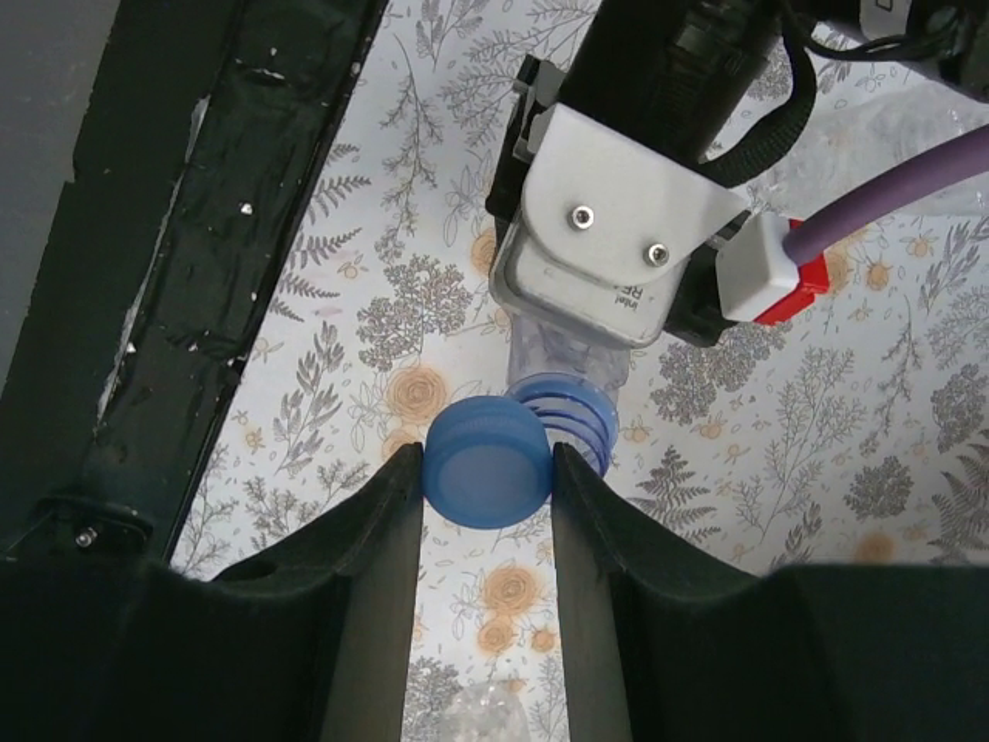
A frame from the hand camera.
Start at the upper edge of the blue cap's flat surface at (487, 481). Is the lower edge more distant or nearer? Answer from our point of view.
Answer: more distant
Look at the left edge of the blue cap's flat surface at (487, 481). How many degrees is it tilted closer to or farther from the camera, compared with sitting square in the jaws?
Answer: closer to the camera by 2 degrees
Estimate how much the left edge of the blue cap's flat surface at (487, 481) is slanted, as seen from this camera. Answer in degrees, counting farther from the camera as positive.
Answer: -1
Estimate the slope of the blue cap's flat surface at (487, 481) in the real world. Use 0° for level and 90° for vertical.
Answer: 17 degrees
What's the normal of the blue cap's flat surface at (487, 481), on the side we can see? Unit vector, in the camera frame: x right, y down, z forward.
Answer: [0.03, 0.50, -0.86]
